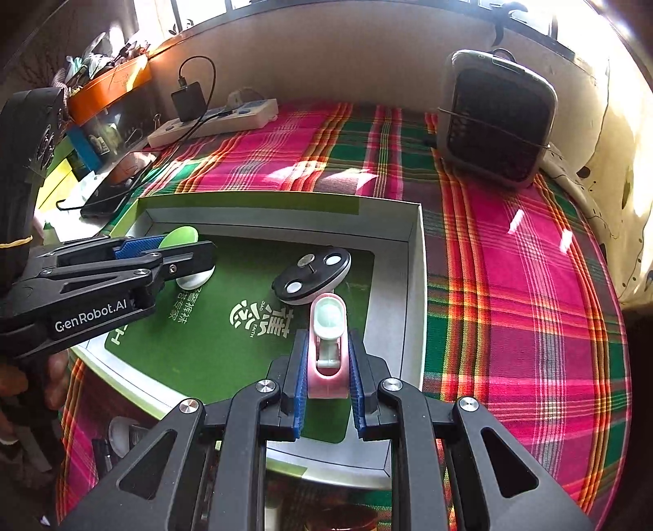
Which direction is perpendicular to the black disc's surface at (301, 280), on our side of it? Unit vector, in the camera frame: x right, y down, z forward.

[-0.45, -0.67, -0.59]

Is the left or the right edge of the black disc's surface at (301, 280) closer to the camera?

right

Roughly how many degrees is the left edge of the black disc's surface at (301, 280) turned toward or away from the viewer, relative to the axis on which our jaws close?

27° away

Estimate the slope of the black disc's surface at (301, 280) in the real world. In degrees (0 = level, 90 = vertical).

26°

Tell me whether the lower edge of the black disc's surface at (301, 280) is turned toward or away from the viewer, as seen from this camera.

toward

